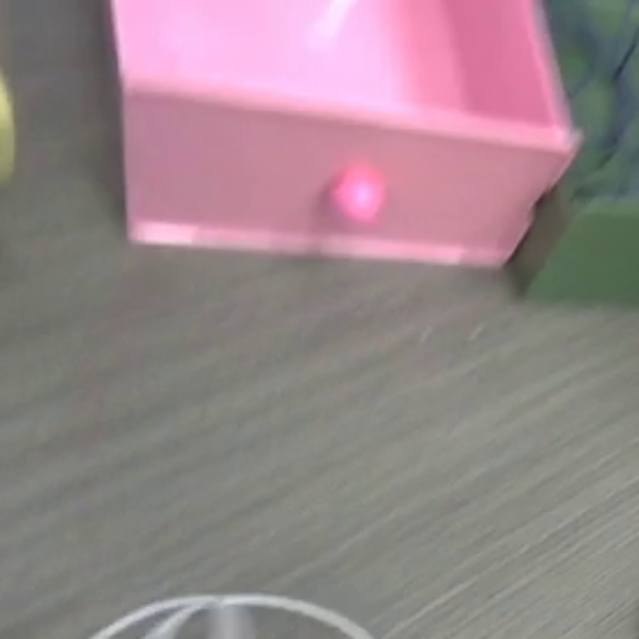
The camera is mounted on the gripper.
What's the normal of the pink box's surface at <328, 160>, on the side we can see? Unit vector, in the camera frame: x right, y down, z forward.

x=0.11, y=0.86, z=-0.50

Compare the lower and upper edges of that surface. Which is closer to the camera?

The upper edge.

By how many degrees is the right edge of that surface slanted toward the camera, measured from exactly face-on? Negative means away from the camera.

-9

